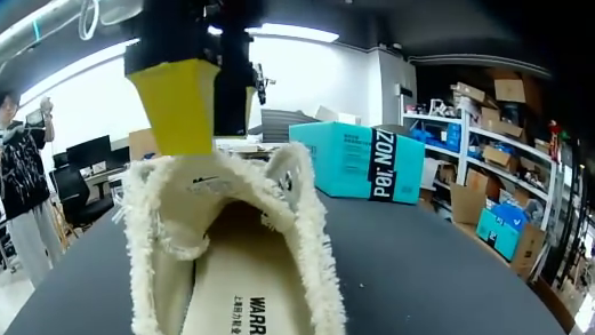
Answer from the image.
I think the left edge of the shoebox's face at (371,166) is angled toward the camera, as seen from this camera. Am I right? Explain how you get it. Normal (right, down, forward): (0.25, 0.15, -0.96)
Result: yes
